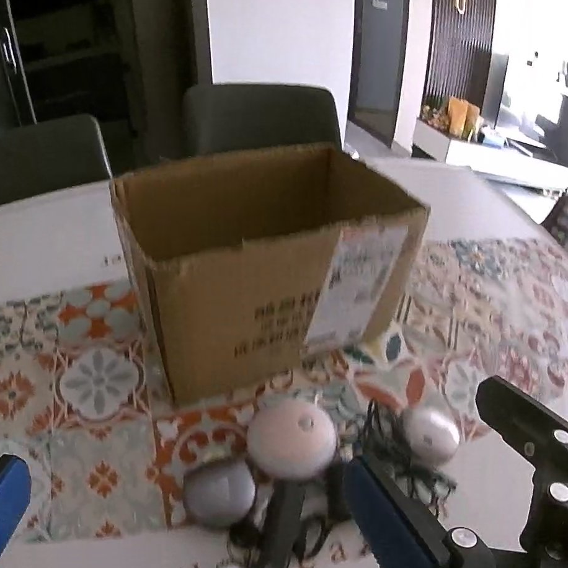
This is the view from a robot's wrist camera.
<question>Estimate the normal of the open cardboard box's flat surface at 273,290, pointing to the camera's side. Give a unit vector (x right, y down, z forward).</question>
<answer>(0.48, 0.60, -0.64)</answer>
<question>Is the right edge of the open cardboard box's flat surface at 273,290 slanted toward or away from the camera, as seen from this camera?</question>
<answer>away</answer>
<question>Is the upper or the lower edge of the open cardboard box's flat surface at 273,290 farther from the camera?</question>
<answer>lower</answer>
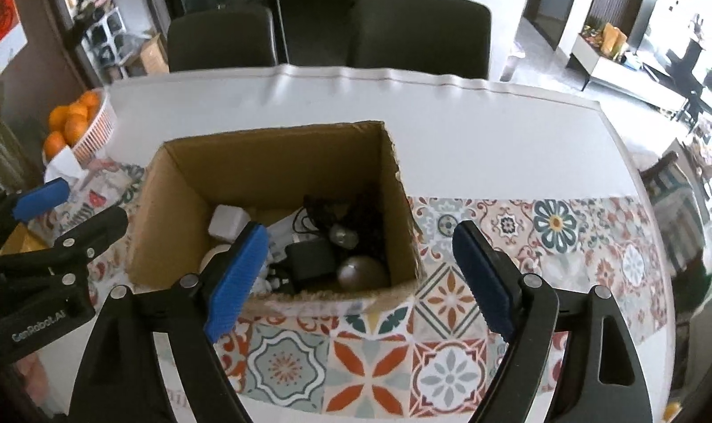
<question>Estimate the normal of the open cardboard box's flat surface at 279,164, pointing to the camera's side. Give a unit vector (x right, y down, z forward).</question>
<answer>(0.09, 0.88, -0.47)</answer>
